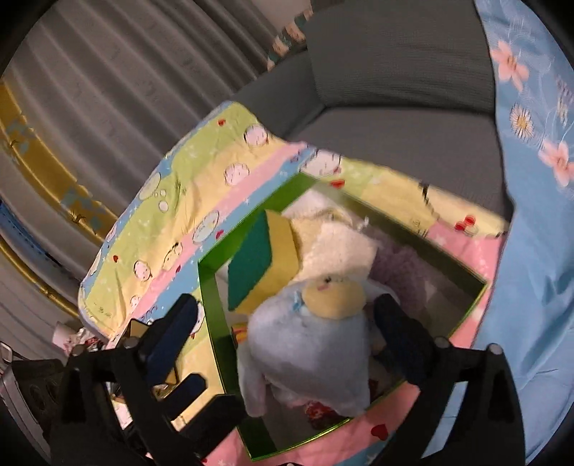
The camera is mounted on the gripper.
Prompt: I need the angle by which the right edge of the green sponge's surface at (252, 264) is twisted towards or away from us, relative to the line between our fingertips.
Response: Towards us by 55°

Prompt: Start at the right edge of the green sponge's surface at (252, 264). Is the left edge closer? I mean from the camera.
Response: Nope

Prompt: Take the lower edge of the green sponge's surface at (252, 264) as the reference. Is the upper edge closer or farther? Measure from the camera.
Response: Farther

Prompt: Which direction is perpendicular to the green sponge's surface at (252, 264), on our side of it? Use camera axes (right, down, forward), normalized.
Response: [-0.82, -0.28, -0.50]

